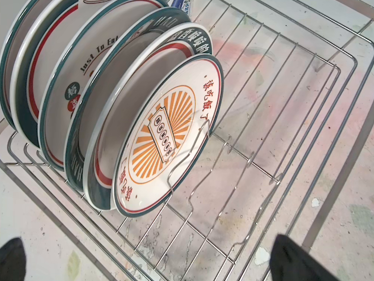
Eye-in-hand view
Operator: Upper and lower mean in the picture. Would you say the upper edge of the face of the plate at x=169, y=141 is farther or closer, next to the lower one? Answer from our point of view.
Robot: Closer
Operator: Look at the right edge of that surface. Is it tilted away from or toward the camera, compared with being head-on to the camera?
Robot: Away
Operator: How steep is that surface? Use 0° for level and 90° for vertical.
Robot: 63 degrees
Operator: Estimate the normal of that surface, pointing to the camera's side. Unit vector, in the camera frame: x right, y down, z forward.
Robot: [0.77, 0.43, -0.47]
